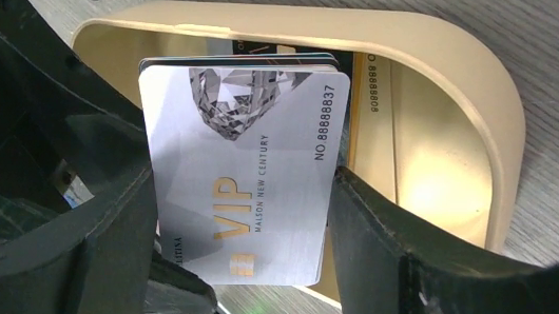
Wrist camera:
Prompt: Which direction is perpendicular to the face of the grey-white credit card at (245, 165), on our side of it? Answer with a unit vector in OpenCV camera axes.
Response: [0.01, 0.59, -0.81]

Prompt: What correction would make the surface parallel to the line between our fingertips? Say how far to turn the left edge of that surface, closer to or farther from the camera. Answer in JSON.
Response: {"turn": "closer", "degrees": 2}

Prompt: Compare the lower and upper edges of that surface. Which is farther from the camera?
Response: lower

